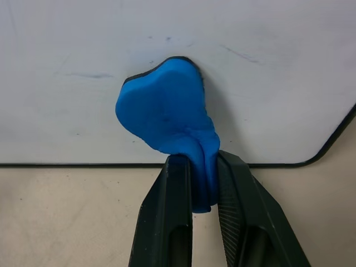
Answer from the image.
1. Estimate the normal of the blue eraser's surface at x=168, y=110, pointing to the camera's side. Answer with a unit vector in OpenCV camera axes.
x=0.06, y=0.48, z=-0.87
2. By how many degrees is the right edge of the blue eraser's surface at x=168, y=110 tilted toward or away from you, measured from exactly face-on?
away from me by 2 degrees
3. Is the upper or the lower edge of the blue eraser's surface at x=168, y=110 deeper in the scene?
the lower edge
